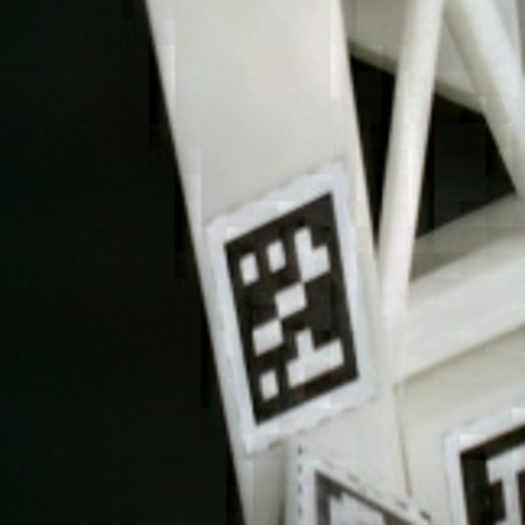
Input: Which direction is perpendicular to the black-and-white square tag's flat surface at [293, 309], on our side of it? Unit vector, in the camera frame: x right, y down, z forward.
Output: x=-0.06, y=0.16, z=-0.99
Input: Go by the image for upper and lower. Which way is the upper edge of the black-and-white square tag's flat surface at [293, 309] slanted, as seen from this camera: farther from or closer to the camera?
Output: Closer.
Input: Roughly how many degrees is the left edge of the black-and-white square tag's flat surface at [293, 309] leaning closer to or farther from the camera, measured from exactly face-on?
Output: 0 degrees.
